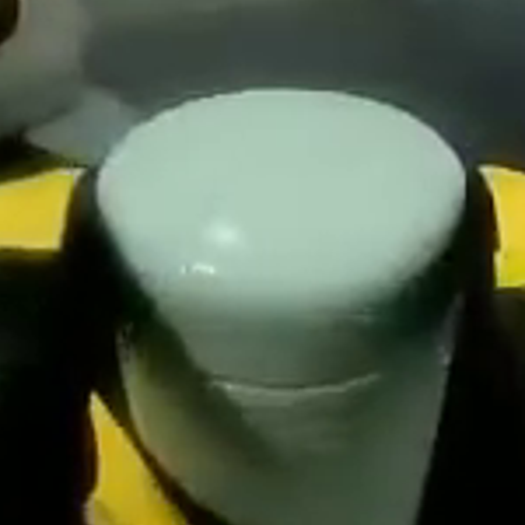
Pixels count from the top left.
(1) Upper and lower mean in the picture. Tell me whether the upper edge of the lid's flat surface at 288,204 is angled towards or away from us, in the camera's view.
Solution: Away
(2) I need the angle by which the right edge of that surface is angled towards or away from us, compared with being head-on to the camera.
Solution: 1° towards
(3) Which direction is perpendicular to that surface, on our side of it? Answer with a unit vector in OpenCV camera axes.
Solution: x=-0.03, y=-0.67, z=-0.74
